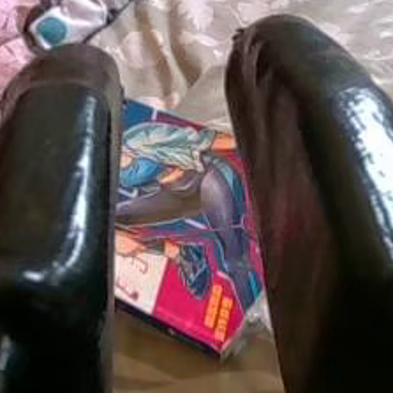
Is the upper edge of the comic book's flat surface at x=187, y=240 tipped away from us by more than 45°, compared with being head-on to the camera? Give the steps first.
Normal (right, down, forward): [-0.10, -0.60, -0.79]
Result: nope

